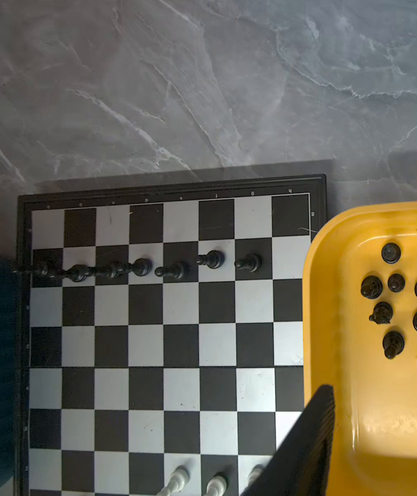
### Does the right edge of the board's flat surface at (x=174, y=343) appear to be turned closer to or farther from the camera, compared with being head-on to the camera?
Closer

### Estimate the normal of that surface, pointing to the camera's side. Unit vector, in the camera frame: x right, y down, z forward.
x=-0.62, y=-0.02, z=-0.79

